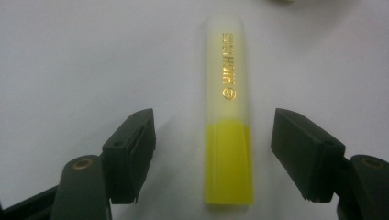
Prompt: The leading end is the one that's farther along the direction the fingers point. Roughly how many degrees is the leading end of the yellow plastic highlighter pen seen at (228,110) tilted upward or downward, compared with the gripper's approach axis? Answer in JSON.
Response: {"direction": "up", "degrees": 51}

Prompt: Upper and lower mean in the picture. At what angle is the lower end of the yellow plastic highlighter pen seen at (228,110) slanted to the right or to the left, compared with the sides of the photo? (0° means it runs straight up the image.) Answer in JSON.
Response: {"direction": "right", "degrees": 2}

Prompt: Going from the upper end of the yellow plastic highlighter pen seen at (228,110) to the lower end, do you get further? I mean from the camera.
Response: No.

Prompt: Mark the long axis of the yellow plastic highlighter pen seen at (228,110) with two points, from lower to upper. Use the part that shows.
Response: (230,205) and (225,15)

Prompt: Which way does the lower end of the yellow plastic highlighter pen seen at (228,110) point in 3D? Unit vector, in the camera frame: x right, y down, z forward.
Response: (-0.03, 0.93, -0.36)

